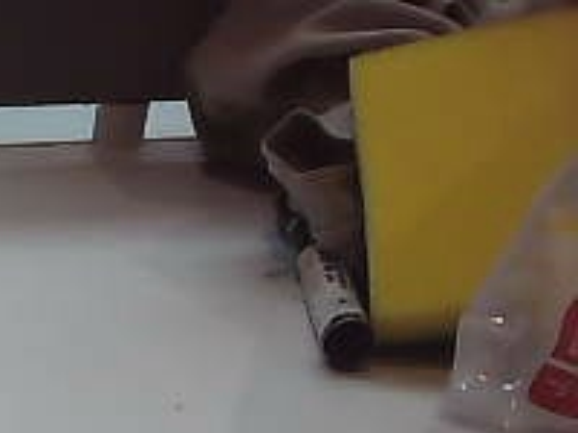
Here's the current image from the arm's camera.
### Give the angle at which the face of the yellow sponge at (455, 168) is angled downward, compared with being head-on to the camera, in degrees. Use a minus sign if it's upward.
-31

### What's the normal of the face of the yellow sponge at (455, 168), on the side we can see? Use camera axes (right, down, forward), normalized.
x=-0.09, y=-0.49, z=-0.87

